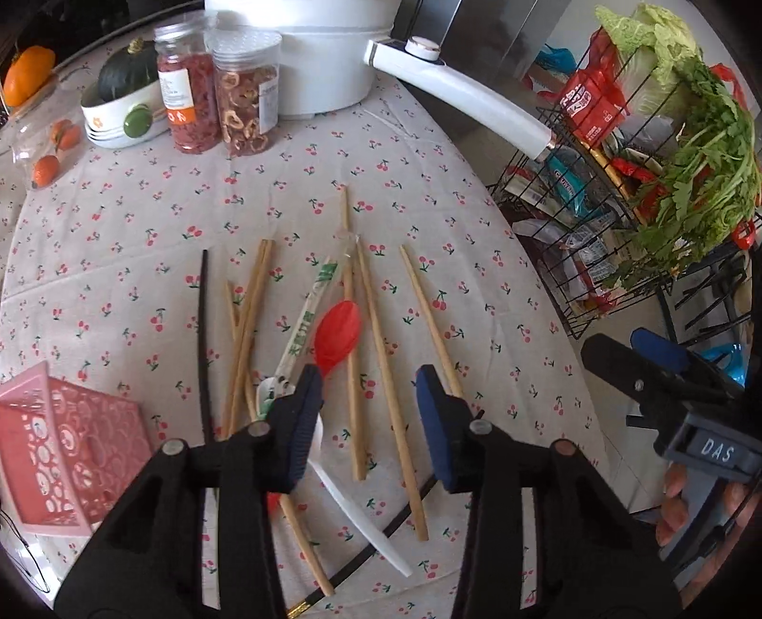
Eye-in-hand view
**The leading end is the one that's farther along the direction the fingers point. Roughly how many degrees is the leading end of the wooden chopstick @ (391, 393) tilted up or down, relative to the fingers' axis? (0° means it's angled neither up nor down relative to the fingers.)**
Up by 51°.

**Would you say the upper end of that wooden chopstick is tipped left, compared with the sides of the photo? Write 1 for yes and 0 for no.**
1

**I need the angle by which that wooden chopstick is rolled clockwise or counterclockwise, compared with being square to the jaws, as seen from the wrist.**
Counterclockwise by 14°.

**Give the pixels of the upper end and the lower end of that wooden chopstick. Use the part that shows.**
(358, 242) and (422, 541)

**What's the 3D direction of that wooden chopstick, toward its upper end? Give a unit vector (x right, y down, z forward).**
[-0.21, -0.91, 0.35]

